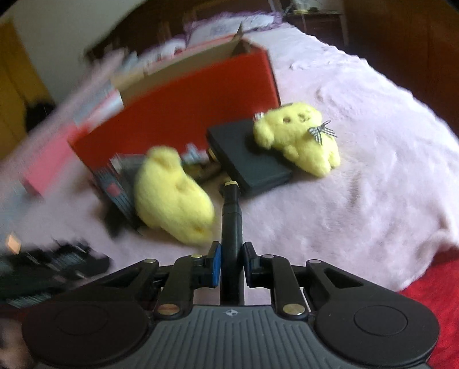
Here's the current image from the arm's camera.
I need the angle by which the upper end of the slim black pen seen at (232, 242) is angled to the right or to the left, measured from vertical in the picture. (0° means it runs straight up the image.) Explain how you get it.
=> Ends: upper (232, 180); lower (231, 304)
Result: 0°
